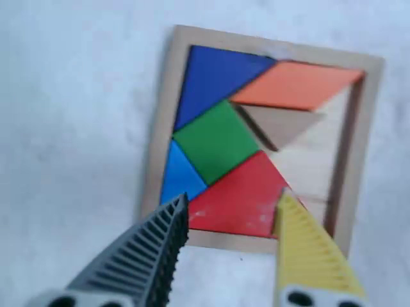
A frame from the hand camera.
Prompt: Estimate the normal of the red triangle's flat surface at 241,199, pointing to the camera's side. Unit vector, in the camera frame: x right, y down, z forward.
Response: [0.03, 0.04, -1.00]

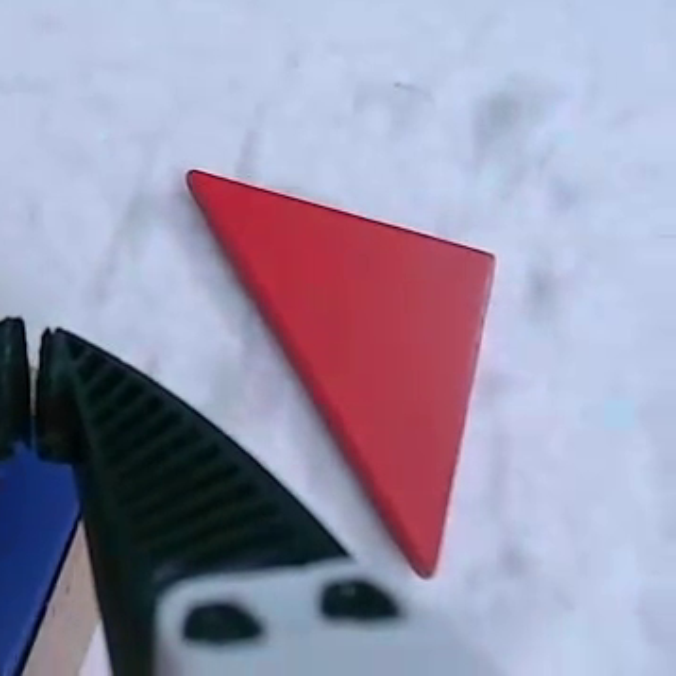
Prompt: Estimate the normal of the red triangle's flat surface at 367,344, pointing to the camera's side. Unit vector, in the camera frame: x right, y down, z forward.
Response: [0.21, -0.26, -0.94]

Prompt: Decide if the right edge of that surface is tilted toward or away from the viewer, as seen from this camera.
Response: away

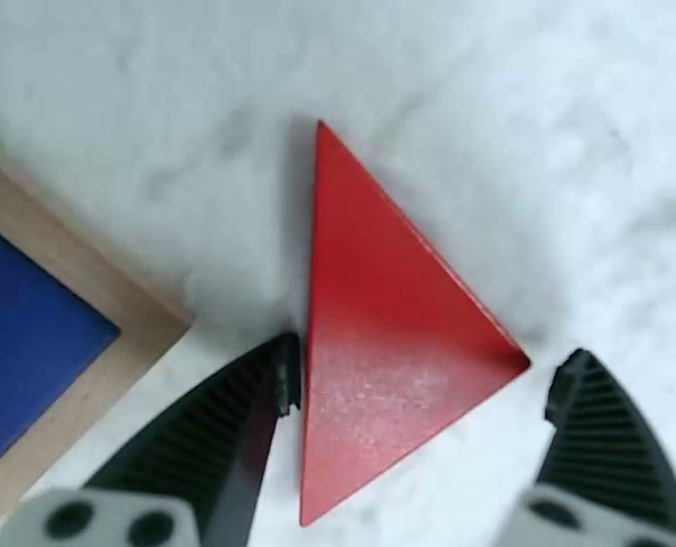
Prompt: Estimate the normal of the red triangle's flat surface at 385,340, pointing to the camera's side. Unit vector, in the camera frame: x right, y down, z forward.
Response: [0.08, 0.33, -0.94]

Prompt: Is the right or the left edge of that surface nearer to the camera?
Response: the left edge

